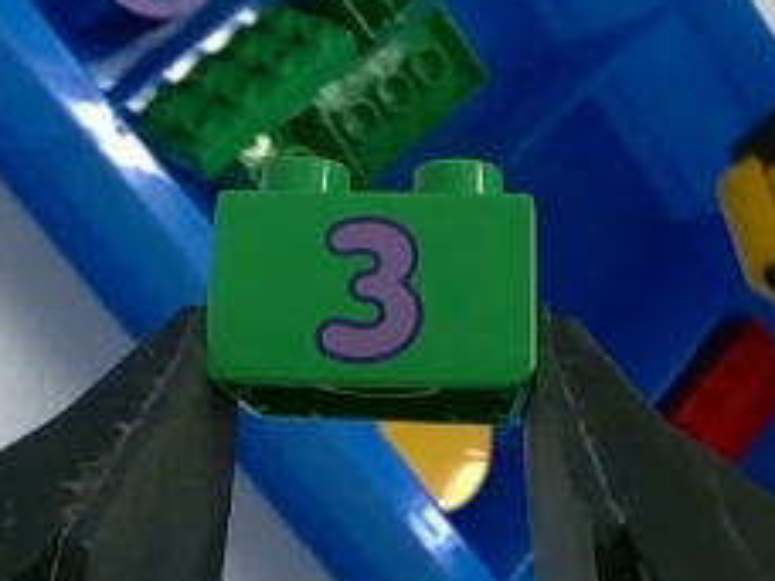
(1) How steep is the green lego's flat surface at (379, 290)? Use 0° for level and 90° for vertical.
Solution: 34°.
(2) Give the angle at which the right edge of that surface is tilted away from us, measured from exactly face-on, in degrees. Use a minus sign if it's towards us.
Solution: -4
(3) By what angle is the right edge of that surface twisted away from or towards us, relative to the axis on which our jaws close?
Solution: 2° towards us.
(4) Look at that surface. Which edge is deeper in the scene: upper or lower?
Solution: The upper edge.
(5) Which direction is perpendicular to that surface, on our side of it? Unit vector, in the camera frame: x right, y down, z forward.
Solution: x=-0.06, y=-0.18, z=-0.98
